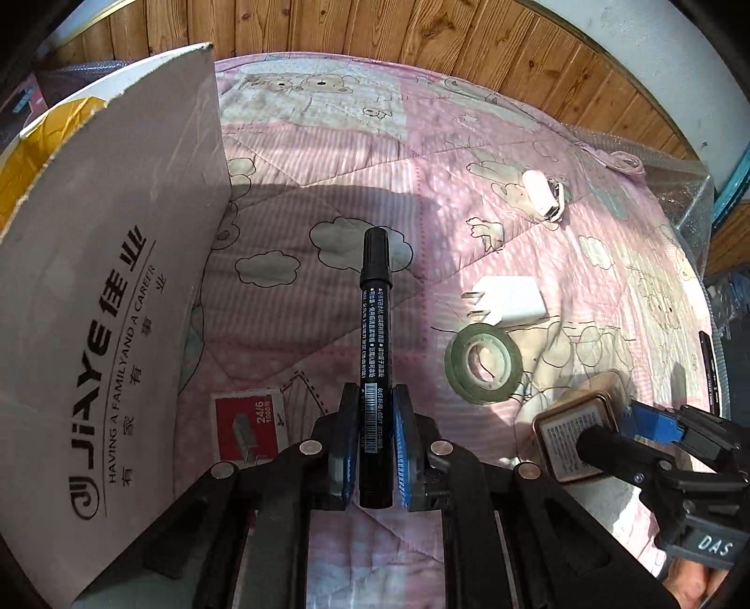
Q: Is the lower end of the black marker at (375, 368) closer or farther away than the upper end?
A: Closer.
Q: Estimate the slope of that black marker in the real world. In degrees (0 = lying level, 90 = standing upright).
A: 1 degree.
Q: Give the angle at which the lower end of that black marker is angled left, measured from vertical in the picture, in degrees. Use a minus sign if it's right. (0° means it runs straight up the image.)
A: 0
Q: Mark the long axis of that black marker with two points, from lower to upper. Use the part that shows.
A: (375, 508) and (375, 227)
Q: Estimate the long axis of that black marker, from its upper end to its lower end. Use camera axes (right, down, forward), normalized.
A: [0.00, 0.91, -0.42]
